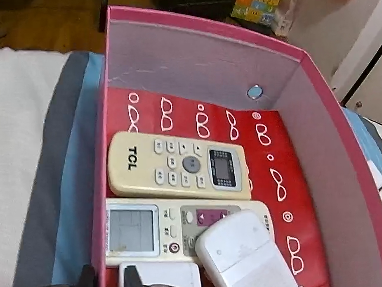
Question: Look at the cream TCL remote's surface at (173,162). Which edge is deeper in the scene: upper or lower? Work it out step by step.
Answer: Normal (right, down, forward): [0.30, -0.54, -0.78]
Result: The upper edge

